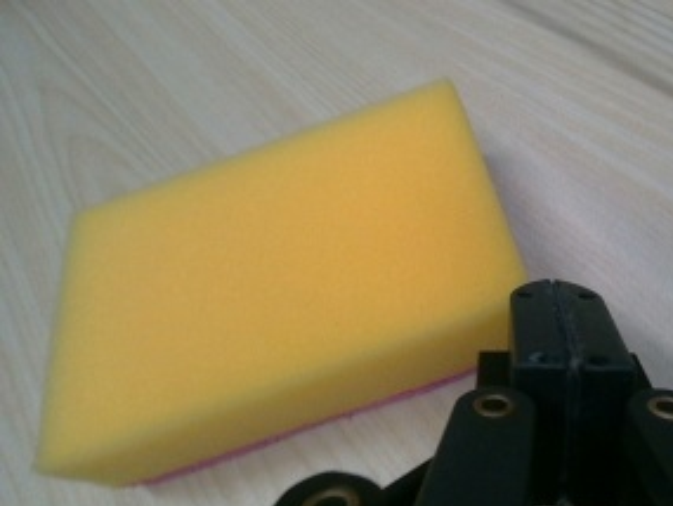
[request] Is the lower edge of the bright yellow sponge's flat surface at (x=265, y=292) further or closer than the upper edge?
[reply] closer
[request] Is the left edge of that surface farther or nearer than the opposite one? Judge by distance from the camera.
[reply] farther
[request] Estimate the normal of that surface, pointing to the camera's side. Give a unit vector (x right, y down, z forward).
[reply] (-0.41, -0.49, -0.77)
